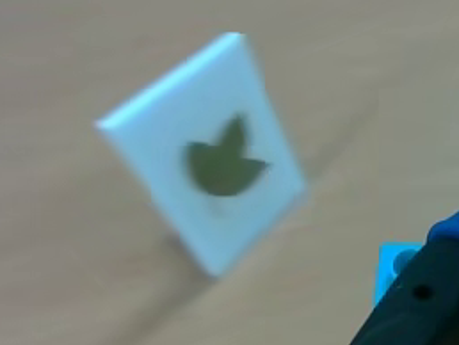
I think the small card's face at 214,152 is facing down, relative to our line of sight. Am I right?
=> yes
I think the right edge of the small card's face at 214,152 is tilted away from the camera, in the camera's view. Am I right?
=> yes
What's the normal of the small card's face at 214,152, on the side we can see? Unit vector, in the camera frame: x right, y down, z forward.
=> (0.71, 0.38, -0.60)
